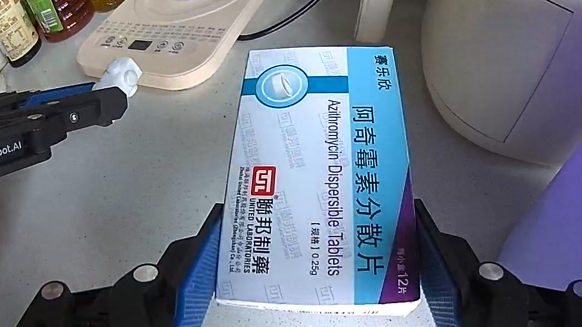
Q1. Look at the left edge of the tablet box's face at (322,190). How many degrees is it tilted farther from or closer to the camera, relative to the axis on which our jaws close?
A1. farther by 3°

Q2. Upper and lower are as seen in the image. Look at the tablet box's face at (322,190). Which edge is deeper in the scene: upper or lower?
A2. upper

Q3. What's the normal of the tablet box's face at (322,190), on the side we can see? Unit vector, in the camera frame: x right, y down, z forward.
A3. x=-0.12, y=-0.42, z=-0.90

